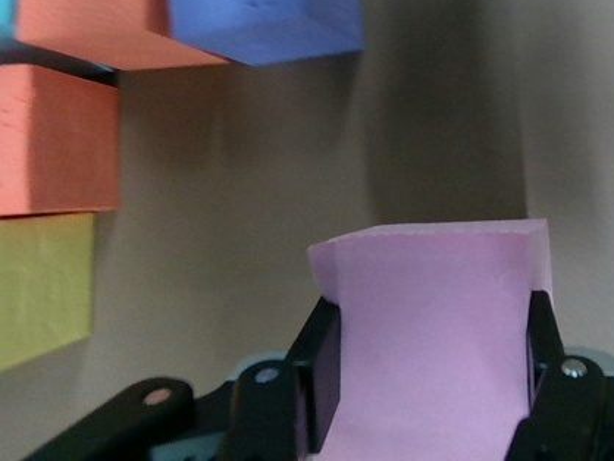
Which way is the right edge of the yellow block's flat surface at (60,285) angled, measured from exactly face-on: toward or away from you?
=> Away from me
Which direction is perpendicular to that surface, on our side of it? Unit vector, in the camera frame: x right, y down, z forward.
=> x=0.94, y=0.02, z=-0.33
